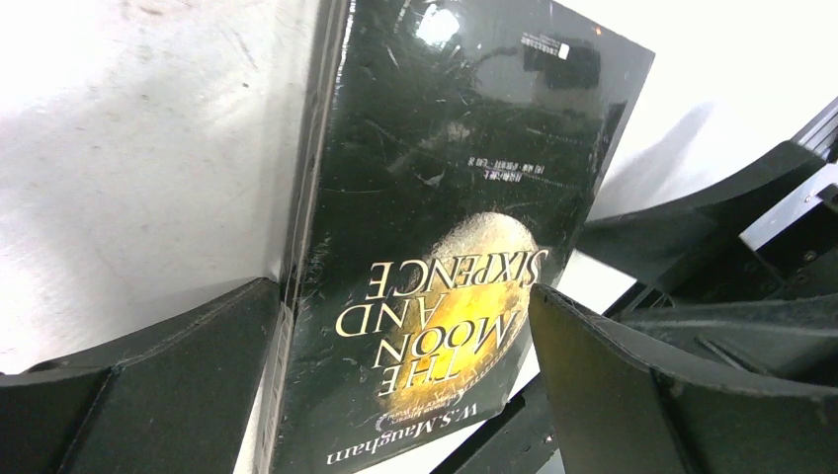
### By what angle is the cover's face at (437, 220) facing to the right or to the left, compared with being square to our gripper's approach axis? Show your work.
Normal (right, down, forward): (0.54, 0.41, -0.74)
Fingers: (0.01, -0.77, 0.64)
Result: to the right by 35 degrees

